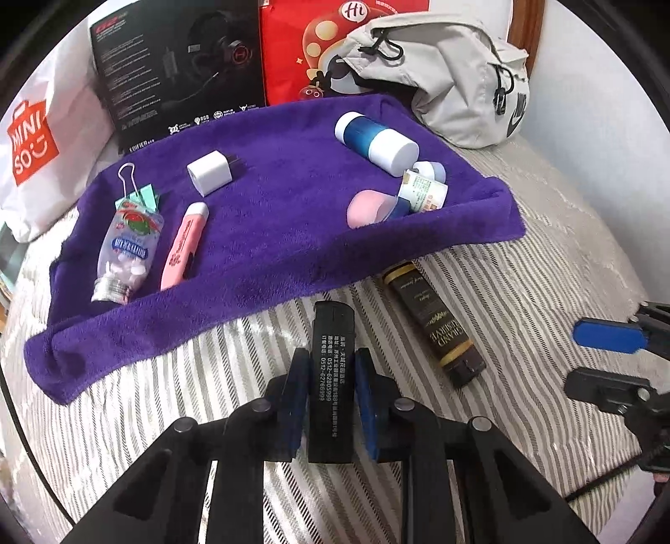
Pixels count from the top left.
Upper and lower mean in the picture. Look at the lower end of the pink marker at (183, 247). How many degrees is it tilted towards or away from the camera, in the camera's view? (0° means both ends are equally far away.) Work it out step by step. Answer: Ends: lower (167, 293); upper (202, 202)
Axis, upper to lower (right, down, forward): (0.04, 0.82, -0.57)
Result: 36° towards.
